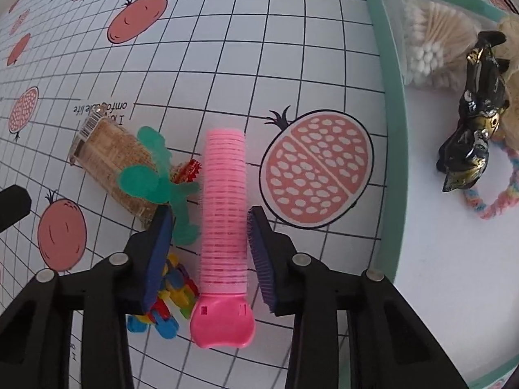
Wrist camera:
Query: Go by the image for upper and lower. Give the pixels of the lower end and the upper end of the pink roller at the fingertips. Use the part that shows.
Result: (x=219, y=348) and (x=225, y=129)
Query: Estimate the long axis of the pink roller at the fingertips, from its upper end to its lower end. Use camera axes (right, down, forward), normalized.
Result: [0.03, 0.96, -0.27]
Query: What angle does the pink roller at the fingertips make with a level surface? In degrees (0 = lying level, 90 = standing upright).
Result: 9°
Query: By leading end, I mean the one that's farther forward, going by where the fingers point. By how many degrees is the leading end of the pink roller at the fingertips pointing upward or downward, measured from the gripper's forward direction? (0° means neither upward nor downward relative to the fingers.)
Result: 49° up
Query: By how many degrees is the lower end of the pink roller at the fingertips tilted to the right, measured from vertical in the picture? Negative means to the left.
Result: -2
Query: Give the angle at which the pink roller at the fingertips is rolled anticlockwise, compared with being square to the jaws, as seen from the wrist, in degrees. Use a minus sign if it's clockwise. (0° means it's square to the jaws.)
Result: -3
